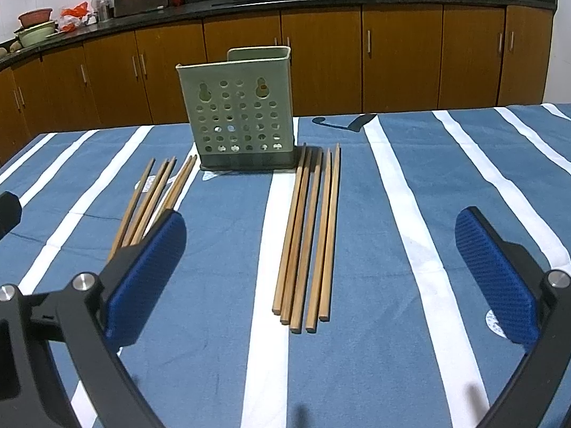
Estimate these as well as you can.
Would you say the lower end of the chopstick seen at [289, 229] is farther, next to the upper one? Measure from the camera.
no
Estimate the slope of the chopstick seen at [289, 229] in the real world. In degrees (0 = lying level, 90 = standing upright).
0 deg
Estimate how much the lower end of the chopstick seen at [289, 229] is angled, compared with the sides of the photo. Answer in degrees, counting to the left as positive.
10
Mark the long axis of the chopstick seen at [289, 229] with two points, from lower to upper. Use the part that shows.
[275, 314] and [304, 144]
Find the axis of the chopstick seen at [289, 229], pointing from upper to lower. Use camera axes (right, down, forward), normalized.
(-0.13, 0.66, -0.74)
